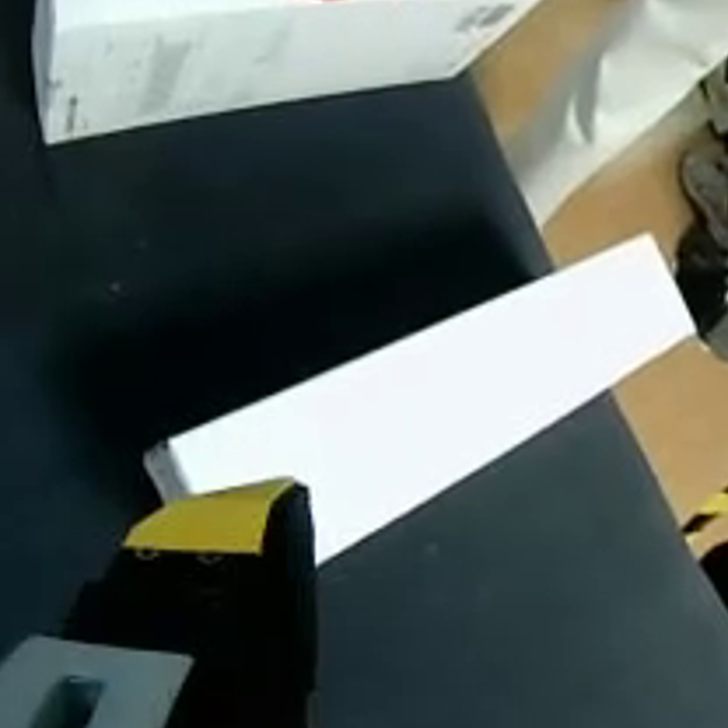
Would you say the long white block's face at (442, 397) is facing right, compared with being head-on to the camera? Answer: yes
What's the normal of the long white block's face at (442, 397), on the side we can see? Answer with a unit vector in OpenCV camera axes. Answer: (0.38, -0.17, -0.91)
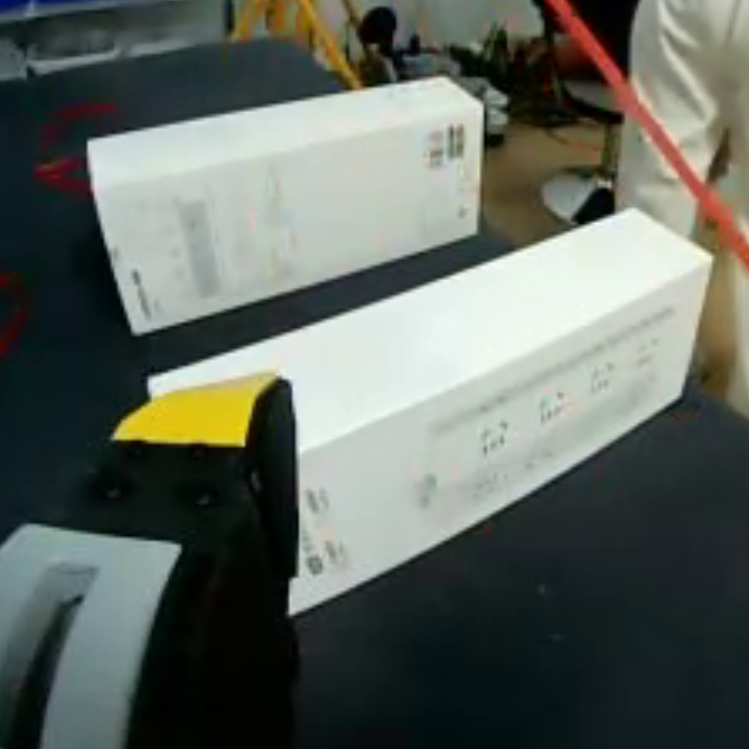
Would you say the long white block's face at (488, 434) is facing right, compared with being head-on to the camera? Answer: yes
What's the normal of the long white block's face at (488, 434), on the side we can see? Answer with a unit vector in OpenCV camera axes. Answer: (0.47, 0.60, -0.65)
